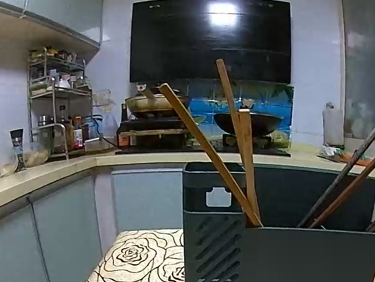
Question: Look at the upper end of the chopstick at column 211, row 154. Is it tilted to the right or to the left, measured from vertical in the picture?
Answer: to the left

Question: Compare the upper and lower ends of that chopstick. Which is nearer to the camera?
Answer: the upper end

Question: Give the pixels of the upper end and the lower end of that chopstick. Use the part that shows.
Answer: column 161, row 84 and column 259, row 227

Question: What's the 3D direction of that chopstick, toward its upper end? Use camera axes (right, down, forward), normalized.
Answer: [-0.56, -0.79, -0.27]

